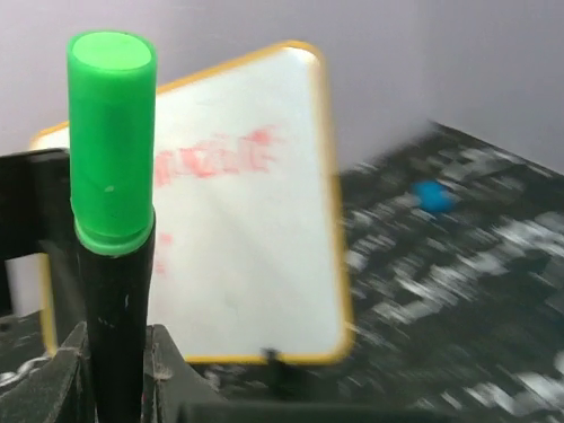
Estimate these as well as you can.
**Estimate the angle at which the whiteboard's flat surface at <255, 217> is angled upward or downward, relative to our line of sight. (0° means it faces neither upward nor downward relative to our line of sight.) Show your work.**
Normal (right, down, forward): (-0.32, -0.08, -0.95)
Result: Up by 4°

